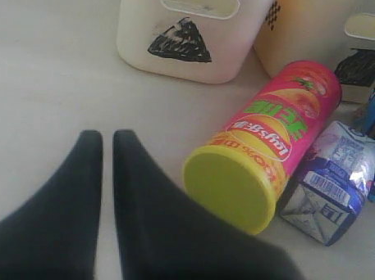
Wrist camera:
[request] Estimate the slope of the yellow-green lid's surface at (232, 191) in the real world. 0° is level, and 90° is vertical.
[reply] 89 degrees
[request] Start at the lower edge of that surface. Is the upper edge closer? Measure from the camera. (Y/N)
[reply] Y
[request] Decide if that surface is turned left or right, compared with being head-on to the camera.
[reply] left
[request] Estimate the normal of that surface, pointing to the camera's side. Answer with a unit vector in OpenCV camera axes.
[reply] (-0.48, 0.47, -0.74)
